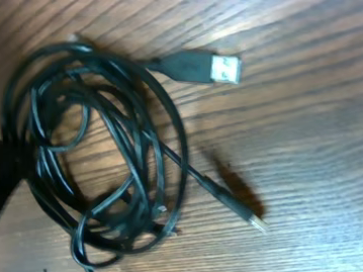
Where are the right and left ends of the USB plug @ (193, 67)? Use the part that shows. (240, 70) and (146, 65)
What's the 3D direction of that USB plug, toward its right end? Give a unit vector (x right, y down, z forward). [0.95, 0.11, -0.30]
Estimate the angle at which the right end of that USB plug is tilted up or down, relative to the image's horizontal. 3° down
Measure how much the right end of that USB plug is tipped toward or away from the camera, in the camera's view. 17° toward
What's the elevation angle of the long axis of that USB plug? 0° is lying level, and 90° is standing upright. 0°
